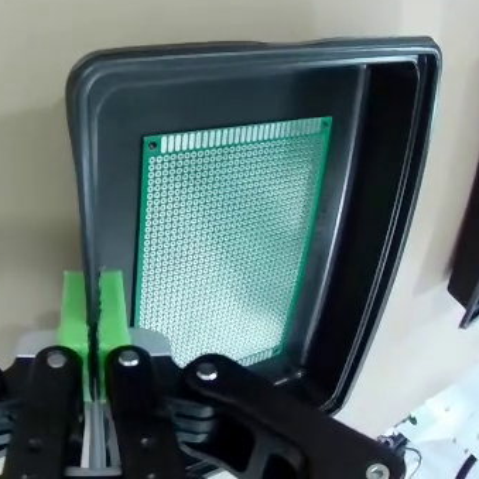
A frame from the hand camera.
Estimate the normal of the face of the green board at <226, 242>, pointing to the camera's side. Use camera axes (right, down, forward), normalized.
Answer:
x=0.53, y=0.51, z=-0.67
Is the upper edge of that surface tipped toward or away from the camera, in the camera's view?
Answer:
toward
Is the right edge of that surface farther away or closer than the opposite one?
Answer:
farther away
